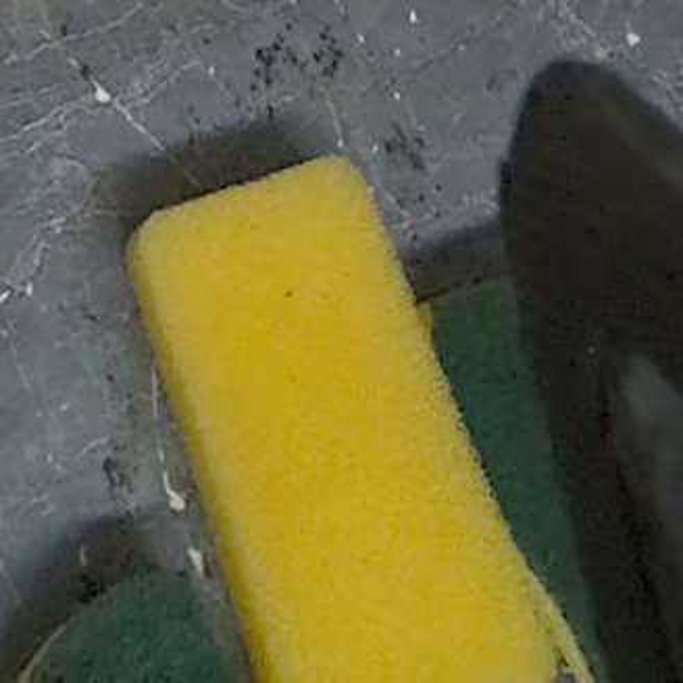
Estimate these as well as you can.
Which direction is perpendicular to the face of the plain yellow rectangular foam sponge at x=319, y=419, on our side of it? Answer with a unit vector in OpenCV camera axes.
[0.34, -0.14, -0.93]
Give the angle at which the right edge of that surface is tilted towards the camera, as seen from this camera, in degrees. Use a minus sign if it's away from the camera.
-19
